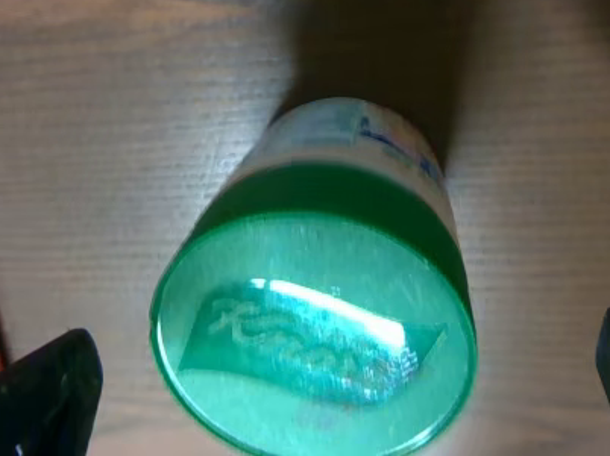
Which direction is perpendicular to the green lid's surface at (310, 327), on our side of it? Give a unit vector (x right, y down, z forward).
(-0.14, 0.41, -0.90)
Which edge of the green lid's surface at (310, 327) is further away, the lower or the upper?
lower
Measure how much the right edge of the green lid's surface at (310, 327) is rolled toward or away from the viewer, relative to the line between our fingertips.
toward by 5°
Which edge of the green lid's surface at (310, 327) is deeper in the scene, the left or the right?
left
